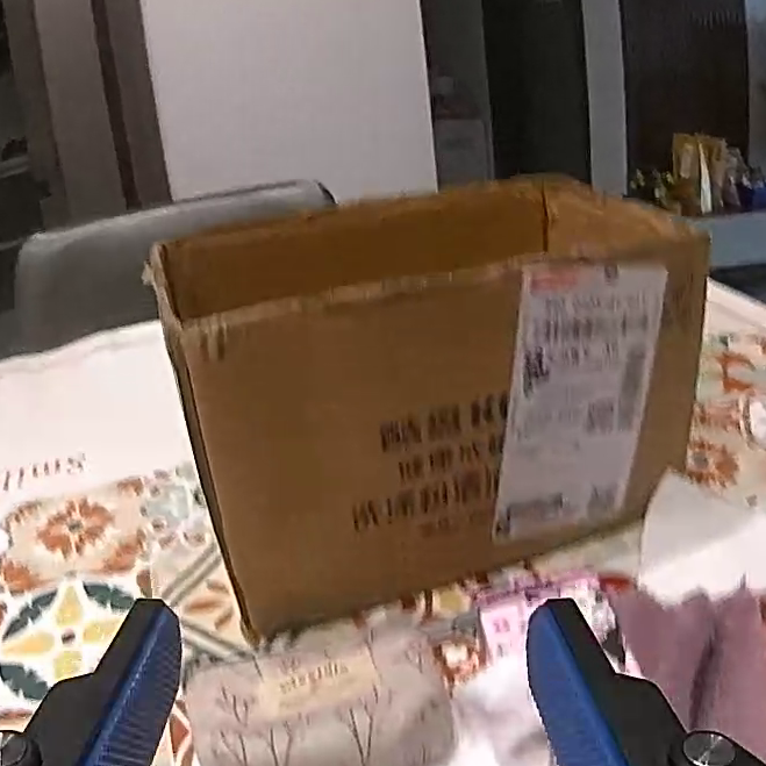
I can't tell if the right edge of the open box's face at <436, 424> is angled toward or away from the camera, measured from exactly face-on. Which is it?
Away
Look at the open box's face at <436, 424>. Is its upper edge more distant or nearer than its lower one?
Nearer
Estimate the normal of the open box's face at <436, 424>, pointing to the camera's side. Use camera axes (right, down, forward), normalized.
x=0.33, y=0.41, z=-0.85
